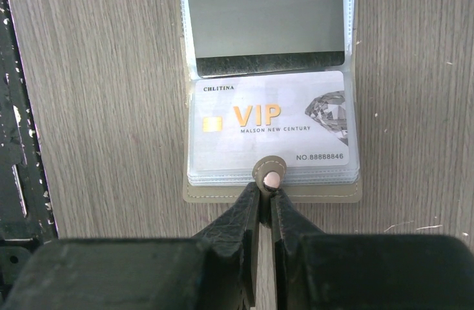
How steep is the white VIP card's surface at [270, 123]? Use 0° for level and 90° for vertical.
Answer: 16°
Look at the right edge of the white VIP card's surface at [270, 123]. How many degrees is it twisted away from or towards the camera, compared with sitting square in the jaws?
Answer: 6° towards
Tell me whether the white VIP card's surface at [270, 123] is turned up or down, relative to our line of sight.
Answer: up
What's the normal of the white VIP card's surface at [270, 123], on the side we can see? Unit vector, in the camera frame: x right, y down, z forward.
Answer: [-0.23, -0.08, -0.97]
